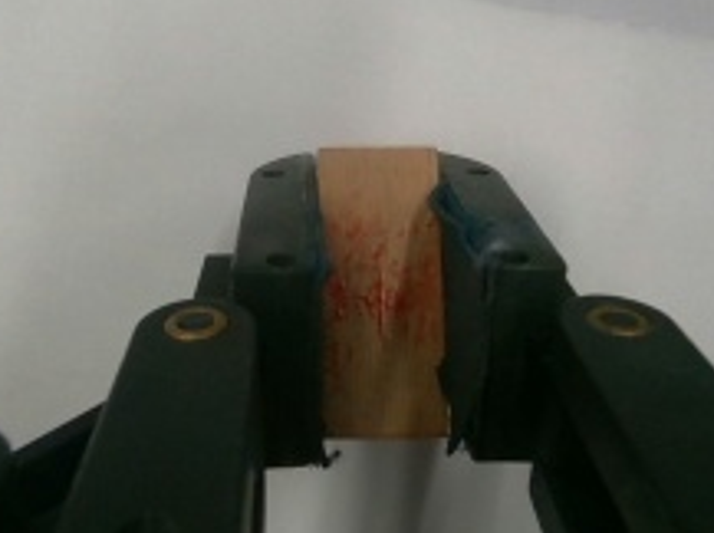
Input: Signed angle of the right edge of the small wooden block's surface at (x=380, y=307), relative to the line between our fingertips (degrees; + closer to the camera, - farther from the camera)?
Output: 2
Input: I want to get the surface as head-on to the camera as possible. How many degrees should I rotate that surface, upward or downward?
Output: 0 degrees
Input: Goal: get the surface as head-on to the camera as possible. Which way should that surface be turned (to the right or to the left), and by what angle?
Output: turn it to the left by 2 degrees
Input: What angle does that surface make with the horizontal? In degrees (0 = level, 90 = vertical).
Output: 5 degrees
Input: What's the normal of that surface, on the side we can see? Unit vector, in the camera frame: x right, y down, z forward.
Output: (0.01, -0.07, -1.00)
